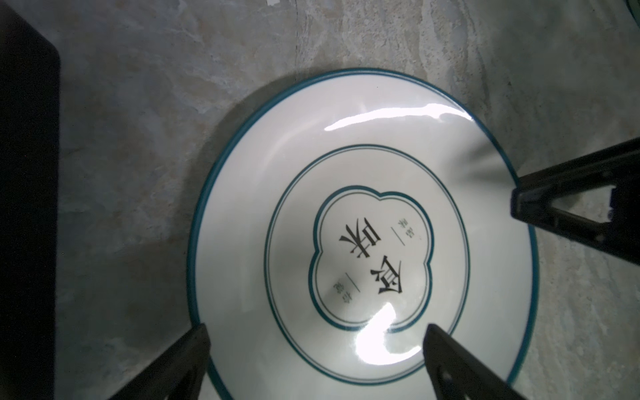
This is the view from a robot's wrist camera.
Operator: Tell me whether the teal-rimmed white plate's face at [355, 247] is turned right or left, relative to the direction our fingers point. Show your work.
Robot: Normal (right, down, forward): x=0.22, y=-0.09, z=-0.97
Fingers: x=-0.03, y=-0.43, z=0.90
Result: Right
